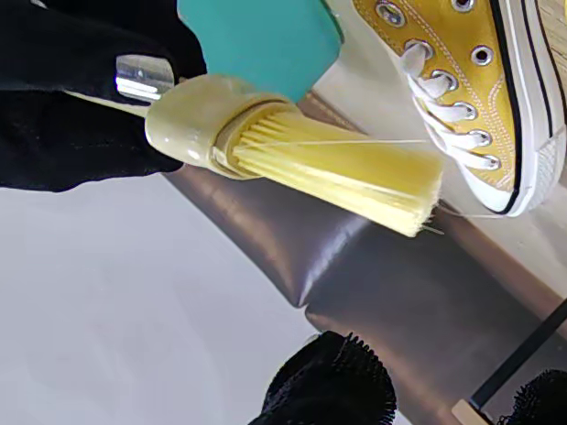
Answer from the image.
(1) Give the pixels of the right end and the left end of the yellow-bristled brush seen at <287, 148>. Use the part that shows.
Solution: <436, 202> and <85, 77>
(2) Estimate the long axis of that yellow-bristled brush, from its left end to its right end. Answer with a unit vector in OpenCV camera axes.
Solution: (0.92, 0.28, -0.27)
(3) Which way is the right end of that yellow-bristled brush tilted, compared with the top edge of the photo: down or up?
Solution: Down
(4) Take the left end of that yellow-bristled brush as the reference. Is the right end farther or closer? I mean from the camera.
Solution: Closer
